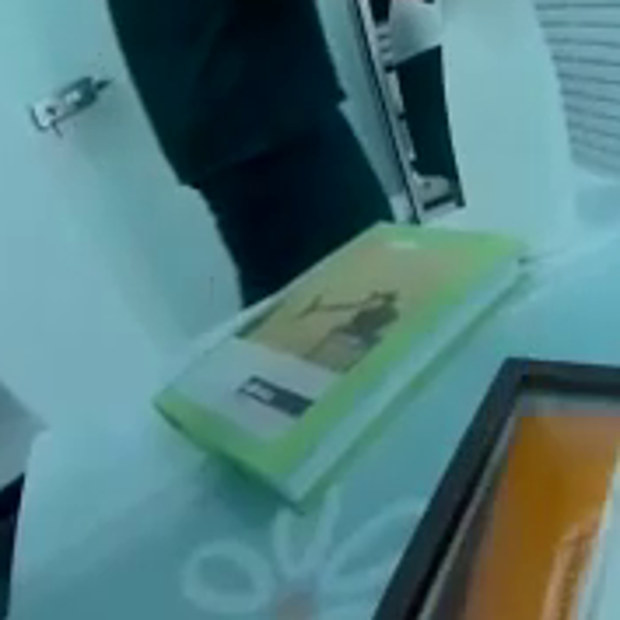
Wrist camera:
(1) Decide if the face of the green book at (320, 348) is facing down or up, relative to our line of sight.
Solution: up
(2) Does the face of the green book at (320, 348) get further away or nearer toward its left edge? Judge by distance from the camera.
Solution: further away
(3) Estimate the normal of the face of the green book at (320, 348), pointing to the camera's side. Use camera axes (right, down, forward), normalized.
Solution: (-0.41, -0.78, -0.47)
